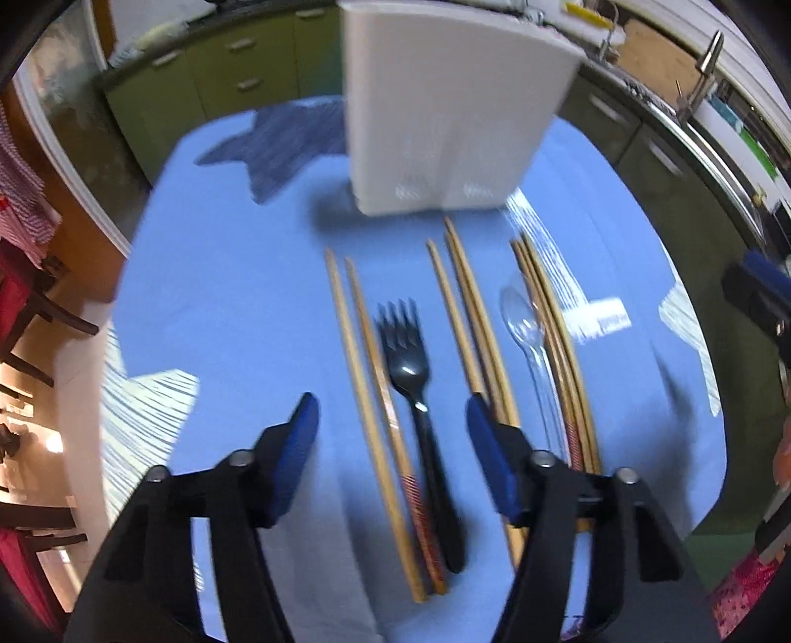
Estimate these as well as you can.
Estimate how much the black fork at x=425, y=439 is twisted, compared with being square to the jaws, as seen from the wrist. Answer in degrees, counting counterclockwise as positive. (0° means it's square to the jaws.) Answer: 16
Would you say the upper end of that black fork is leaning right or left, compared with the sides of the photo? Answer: Left.
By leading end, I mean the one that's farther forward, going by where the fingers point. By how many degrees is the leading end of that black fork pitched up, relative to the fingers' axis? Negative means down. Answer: 53
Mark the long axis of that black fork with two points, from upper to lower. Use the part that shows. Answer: x=392, y=302 and x=457, y=572
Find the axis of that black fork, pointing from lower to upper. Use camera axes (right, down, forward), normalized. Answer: (-0.22, -0.91, 0.36)
